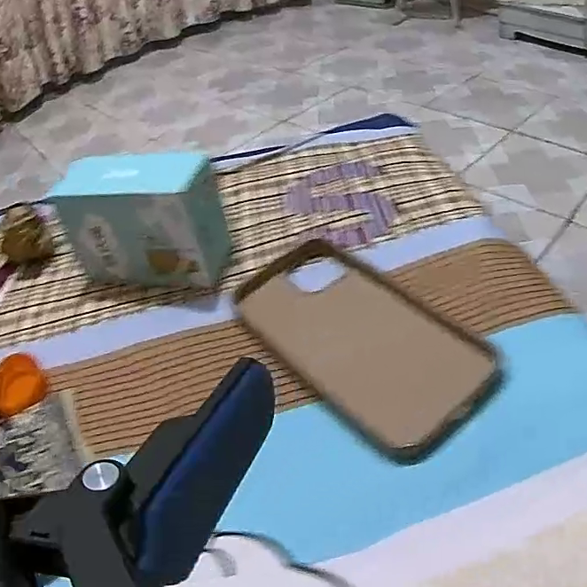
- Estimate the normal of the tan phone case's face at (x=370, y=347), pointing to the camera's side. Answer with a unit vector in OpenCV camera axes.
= x=-0.20, y=-0.73, z=-0.65
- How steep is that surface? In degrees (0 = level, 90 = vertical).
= 1 degree
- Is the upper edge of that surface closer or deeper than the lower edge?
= deeper
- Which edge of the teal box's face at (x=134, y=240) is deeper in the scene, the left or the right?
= the left edge
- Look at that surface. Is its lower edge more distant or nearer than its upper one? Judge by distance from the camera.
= more distant
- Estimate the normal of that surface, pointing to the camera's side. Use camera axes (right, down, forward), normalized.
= x=-0.24, y=0.64, z=-0.73
